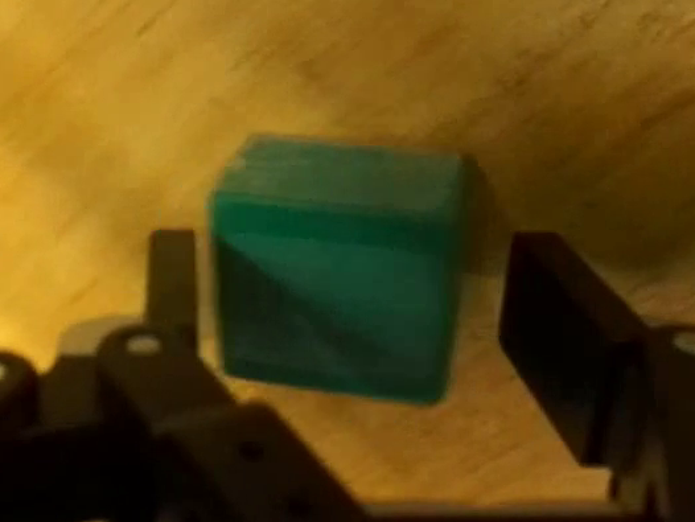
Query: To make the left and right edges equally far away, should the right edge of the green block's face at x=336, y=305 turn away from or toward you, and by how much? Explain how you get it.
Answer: Normal (right, down, forward): x=-0.11, y=0.46, z=-0.88
Result: Turn it away from me by 8 deg
